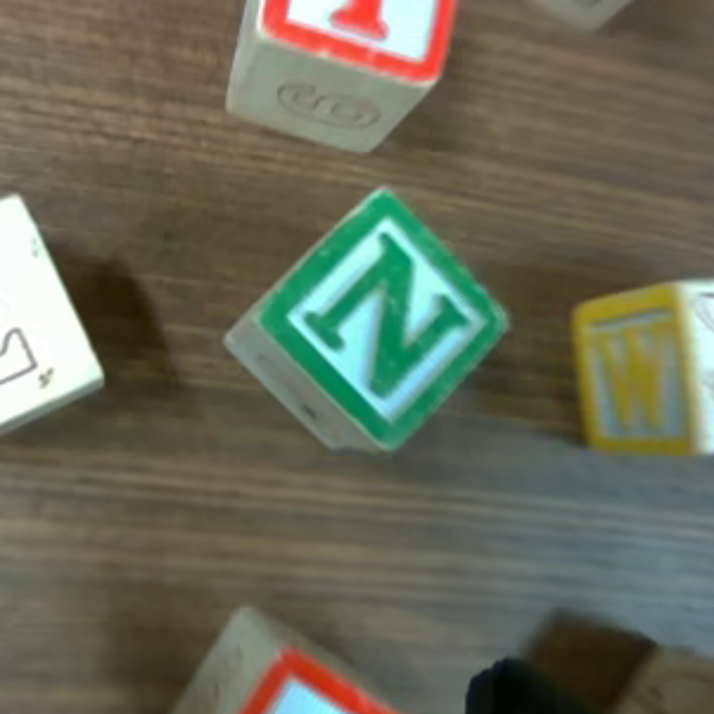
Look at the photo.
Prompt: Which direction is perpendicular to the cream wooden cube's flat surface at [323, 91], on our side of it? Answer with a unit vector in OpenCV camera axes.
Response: x=-0.18, y=0.97, z=-0.18

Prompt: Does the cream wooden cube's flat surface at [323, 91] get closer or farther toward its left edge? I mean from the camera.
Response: farther

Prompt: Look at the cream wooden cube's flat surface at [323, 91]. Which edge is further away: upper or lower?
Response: lower

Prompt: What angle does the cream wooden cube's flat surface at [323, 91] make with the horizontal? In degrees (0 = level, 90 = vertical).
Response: 89°

